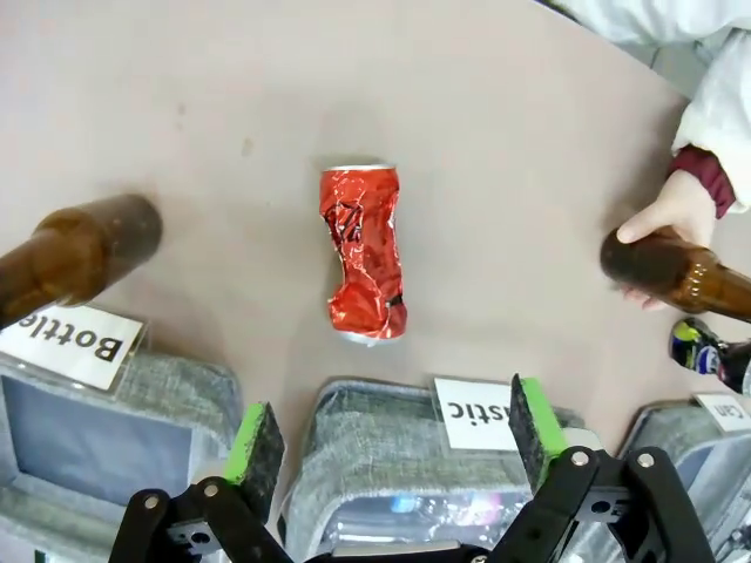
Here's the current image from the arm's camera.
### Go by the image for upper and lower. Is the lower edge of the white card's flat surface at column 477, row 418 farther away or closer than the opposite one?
Closer.

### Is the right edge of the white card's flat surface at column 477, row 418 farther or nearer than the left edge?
Farther.

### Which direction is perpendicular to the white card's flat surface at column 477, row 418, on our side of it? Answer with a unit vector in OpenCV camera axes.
[0.27, -0.83, -0.49]

